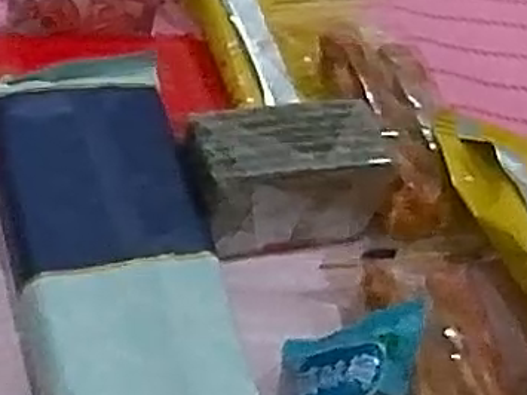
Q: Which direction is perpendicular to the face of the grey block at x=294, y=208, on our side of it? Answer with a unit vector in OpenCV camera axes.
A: x=0.37, y=0.68, z=-0.63
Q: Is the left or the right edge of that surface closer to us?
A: Left
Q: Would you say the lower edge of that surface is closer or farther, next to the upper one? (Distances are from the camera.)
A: Farther
